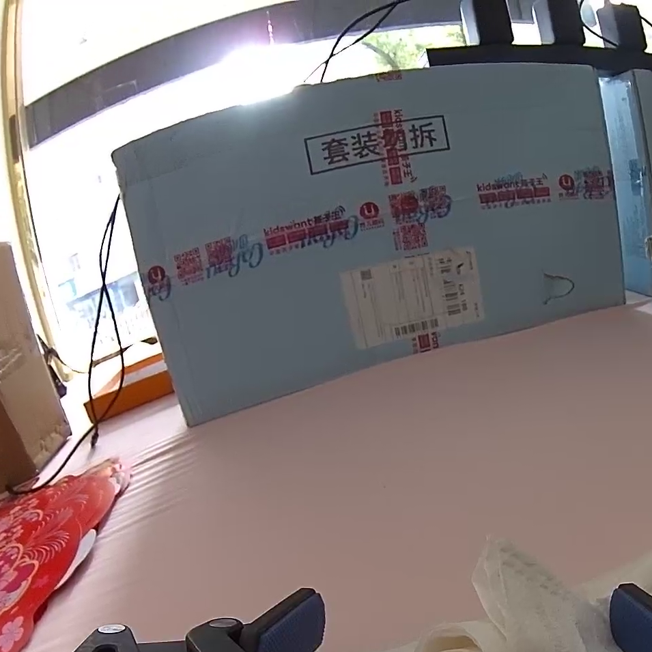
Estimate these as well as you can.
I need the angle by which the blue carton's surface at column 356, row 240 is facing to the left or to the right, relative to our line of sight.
7° to the right
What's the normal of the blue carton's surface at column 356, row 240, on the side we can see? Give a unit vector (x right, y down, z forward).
(0.07, 0.14, -0.99)
